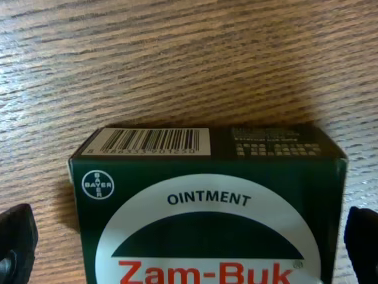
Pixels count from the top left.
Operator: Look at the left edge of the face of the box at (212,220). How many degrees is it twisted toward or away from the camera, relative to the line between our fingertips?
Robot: away from the camera by 1°
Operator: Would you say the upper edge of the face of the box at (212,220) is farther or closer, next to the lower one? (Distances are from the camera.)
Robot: closer
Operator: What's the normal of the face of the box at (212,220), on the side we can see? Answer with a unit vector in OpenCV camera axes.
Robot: [-0.05, 0.33, -0.94]
